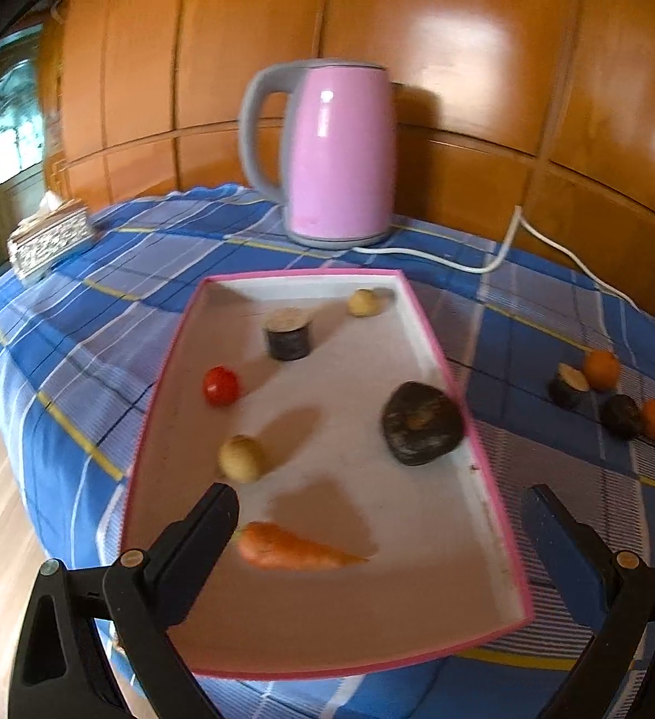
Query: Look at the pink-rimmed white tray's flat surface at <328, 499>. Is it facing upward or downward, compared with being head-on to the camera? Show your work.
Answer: Normal (right, down, forward): x=0.00, y=-0.74, z=-0.68
Result: Up
